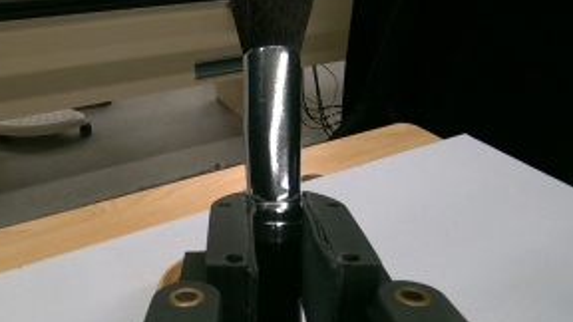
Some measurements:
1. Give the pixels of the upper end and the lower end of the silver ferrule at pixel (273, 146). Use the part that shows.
(270, 46) and (276, 241)
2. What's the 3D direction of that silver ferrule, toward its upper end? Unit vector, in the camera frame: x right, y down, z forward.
x=-0.03, y=-0.99, z=0.09
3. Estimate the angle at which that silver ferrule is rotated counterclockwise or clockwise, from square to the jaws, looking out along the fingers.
CCW by 2 degrees
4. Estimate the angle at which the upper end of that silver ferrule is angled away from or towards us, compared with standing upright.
Away by 35 degrees
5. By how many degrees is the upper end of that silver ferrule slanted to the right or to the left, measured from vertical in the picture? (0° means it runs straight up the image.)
Left by 2 degrees
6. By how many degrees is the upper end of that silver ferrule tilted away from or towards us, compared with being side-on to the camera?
Away by 8 degrees
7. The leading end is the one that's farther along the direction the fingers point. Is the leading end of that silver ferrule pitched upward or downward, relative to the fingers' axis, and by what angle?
Up by 73 degrees
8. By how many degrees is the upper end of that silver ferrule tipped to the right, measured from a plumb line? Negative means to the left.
-7
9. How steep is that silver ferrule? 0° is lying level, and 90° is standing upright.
55 degrees
